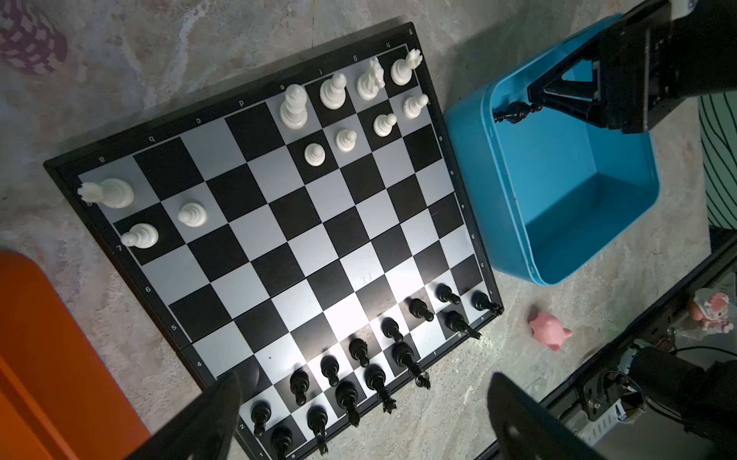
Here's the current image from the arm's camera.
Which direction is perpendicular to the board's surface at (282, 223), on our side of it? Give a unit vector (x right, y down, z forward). x=0.32, y=0.10, z=-0.94
